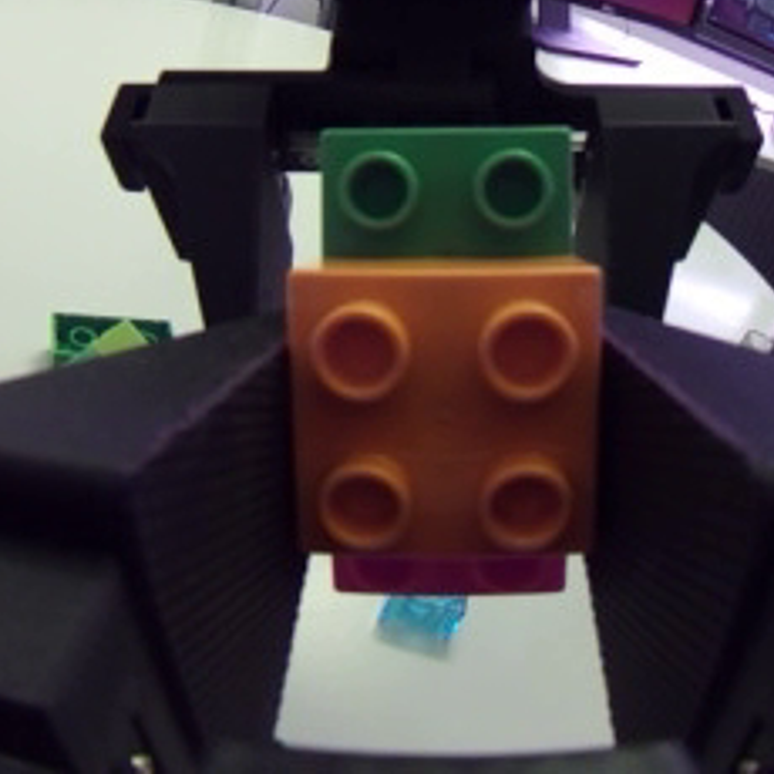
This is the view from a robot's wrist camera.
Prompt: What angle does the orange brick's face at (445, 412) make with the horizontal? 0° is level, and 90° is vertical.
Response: 67 degrees

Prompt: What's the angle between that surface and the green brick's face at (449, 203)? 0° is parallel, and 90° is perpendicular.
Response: 5 degrees

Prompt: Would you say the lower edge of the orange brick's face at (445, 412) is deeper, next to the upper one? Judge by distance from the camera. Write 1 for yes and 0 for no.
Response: 1

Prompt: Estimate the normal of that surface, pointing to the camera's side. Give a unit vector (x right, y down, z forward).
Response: [-0.09, 0.27, -0.96]

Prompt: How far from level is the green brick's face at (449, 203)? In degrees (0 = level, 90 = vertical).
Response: 73 degrees

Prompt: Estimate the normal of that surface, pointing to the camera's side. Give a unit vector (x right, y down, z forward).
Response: [-0.12, 0.35, -0.93]

